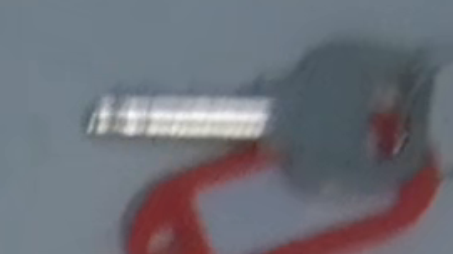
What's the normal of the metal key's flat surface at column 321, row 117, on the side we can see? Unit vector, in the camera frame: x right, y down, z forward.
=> x=0.34, y=-0.39, z=-0.86
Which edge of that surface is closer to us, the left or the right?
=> left
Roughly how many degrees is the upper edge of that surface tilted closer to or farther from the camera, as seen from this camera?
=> 25° farther
